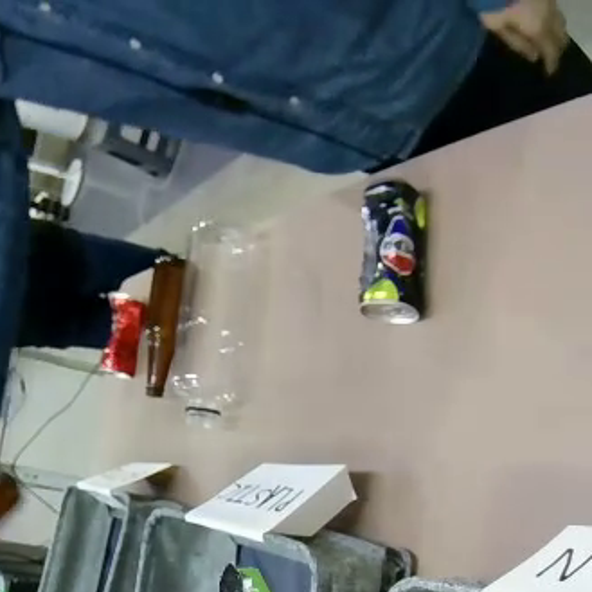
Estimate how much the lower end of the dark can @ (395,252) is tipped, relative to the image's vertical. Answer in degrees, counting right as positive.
-1

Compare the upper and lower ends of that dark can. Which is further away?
upper

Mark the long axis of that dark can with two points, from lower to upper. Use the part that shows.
(393,323) and (394,181)

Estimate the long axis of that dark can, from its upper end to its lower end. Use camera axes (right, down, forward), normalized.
x=-0.09, y=0.94, z=-0.32

